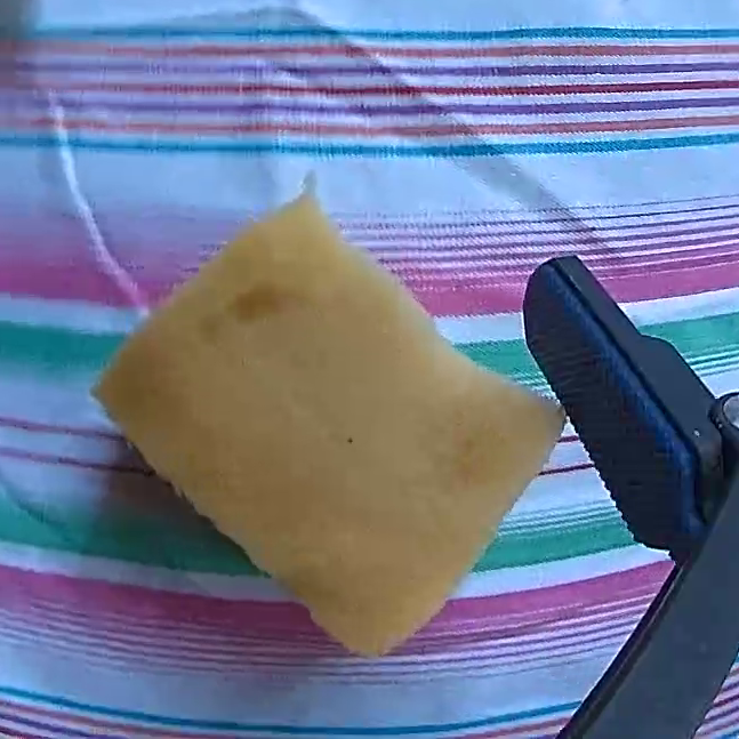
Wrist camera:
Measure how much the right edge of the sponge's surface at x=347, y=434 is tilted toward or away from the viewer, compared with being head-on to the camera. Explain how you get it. Normal (right, down, forward): [-0.01, -0.13, -0.99]
Result: 2 degrees toward the viewer
